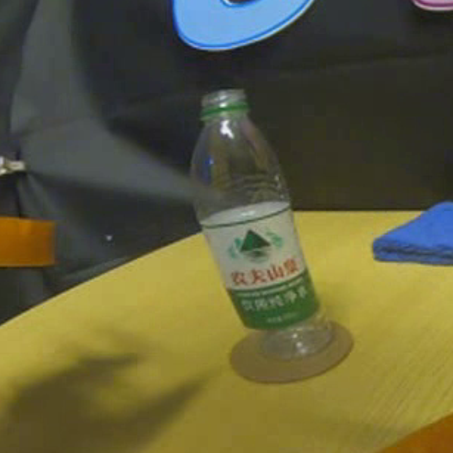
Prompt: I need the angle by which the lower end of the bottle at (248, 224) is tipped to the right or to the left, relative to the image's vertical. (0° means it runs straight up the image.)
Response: 17 degrees right.

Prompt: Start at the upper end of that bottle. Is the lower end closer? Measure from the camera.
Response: No.

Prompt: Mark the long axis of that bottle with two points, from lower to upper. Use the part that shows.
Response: (303, 357) and (222, 89)

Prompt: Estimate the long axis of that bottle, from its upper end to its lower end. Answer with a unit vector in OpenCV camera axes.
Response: x=0.32, y=0.93, z=0.17

